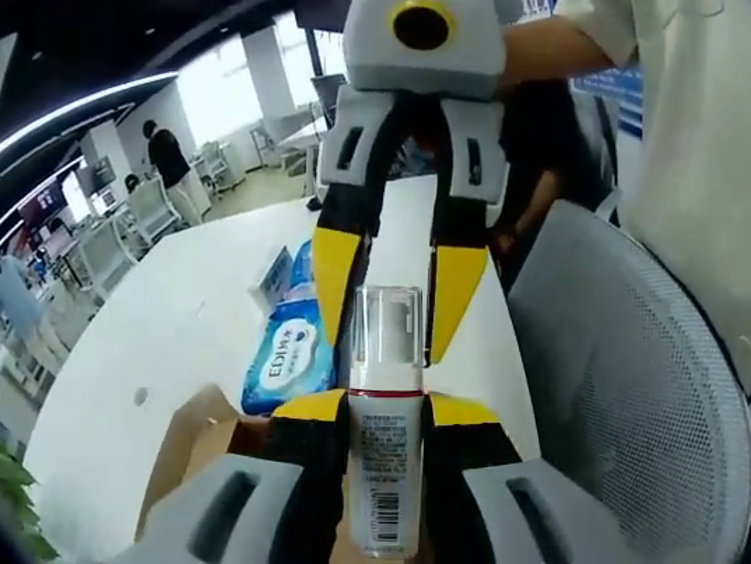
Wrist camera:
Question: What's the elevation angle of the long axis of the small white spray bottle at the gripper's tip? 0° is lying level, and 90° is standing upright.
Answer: 29°.

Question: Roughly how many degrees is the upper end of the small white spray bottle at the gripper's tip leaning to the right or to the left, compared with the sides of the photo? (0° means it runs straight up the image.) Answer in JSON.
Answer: {"direction": "right", "degrees": 4}

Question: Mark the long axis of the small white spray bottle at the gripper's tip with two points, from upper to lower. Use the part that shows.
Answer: (393, 286) and (375, 557)

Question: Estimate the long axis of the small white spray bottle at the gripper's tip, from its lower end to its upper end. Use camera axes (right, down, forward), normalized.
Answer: (0.07, -0.95, 0.31)

